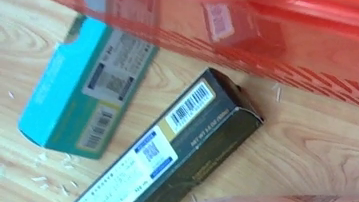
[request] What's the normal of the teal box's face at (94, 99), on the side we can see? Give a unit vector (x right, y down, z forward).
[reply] x=0.54, y=0.34, z=-0.77
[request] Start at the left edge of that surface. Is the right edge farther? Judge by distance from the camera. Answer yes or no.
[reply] yes
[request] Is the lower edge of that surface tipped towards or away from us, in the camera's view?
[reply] away
